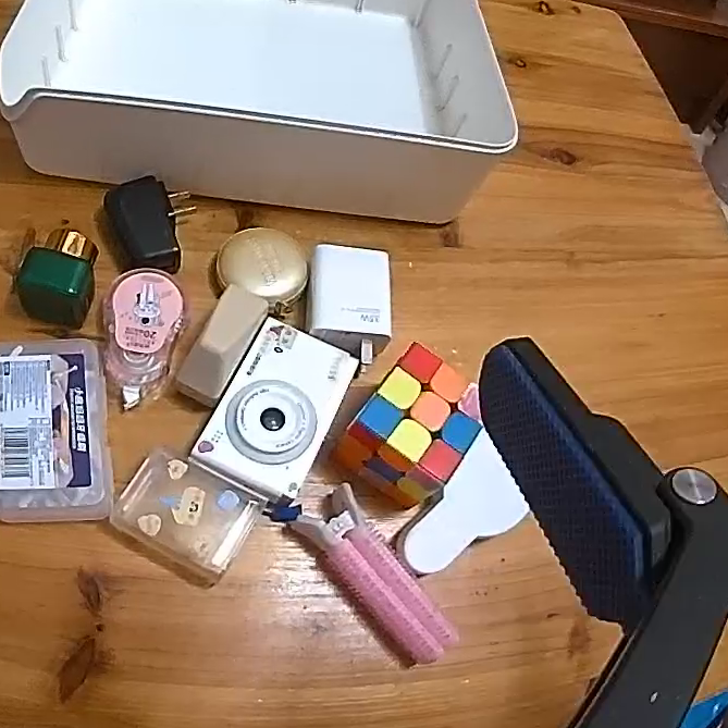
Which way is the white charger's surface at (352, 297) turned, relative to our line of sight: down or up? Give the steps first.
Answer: Normal (right, down, forward): [0.27, -0.40, -0.88]
Result: Up.
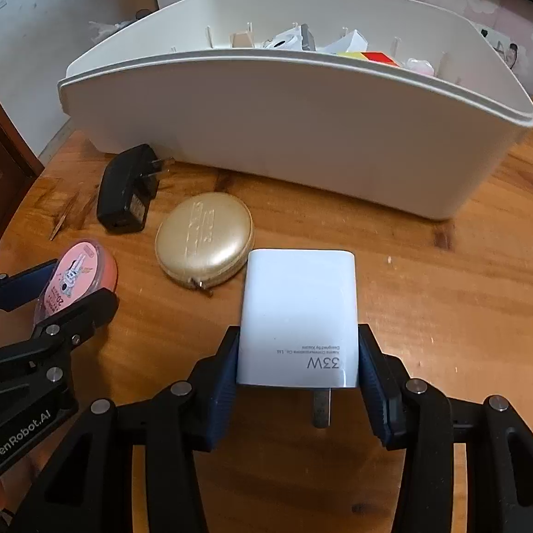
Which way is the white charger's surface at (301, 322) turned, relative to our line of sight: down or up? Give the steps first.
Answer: Normal (right, down, forward): [-0.11, -0.43, -0.90]
Result: Up.
